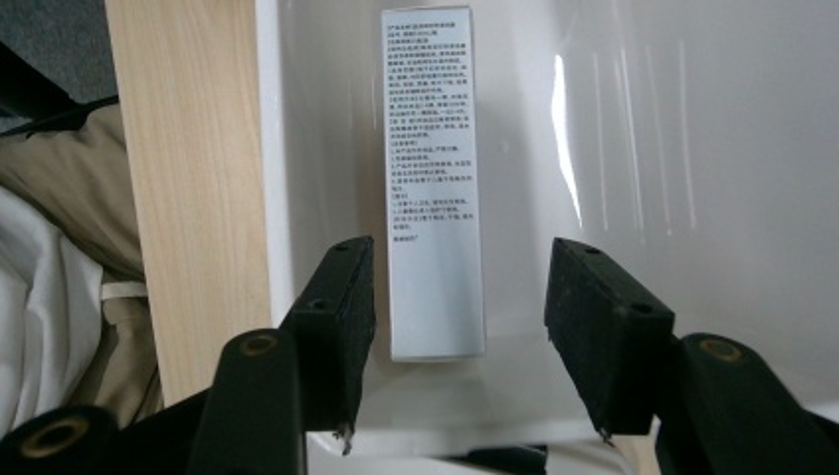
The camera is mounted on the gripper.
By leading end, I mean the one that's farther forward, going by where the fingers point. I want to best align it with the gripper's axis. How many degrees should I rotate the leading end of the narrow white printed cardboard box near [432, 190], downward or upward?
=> turn it 69° down
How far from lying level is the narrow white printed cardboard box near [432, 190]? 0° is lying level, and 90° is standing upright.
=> 1°
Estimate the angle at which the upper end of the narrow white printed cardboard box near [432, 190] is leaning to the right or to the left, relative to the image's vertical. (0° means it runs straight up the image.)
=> 3° left
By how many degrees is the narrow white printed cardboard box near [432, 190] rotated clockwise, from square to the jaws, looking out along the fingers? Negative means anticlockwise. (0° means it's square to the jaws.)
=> -3
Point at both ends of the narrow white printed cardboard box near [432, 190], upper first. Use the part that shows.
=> [423, 8] and [440, 359]
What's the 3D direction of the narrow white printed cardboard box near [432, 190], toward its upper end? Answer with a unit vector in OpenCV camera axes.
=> (-0.05, -1.00, 0.05)
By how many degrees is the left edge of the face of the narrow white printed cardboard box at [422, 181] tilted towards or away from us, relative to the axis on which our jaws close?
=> 4° away
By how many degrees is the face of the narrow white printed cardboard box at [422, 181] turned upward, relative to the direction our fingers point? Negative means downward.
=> 21
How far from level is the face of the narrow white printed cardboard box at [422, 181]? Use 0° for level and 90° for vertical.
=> 1°
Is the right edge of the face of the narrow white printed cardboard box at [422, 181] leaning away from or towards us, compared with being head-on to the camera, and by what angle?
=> 3° towards
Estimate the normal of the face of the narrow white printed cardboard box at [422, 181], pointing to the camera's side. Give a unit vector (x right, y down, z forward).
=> (-0.06, -0.05, -1.00)
